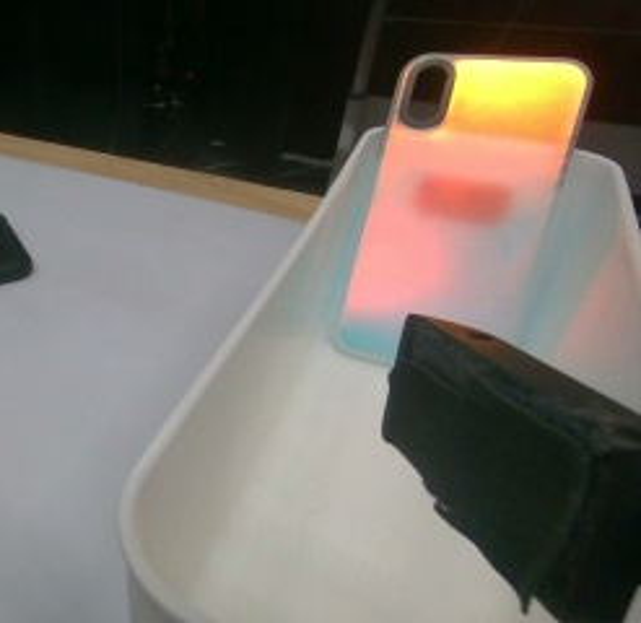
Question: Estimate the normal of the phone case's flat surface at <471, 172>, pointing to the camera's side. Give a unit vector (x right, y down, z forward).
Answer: x=0.05, y=0.09, z=-1.00

